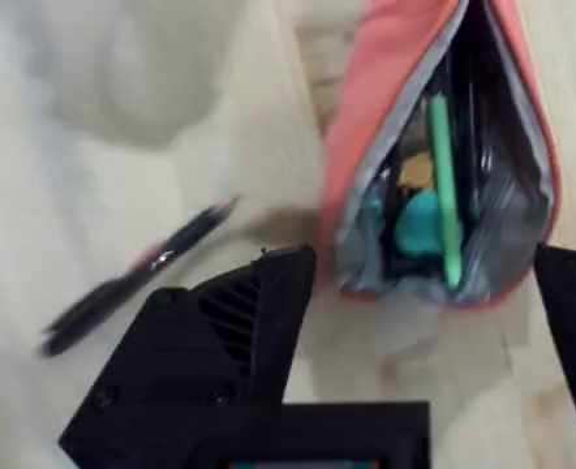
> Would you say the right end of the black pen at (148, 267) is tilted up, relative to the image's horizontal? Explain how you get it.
Ends: right (237, 198); left (39, 351)
Result: Yep
